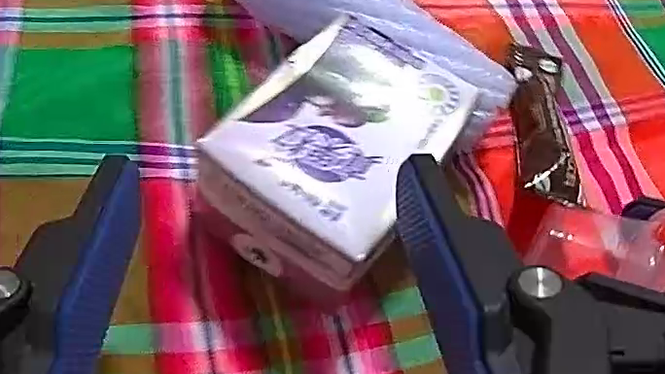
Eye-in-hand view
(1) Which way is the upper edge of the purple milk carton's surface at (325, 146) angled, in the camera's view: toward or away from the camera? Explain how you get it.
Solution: Normal (right, down, forward): [0.23, -0.55, -0.80]
Result: away
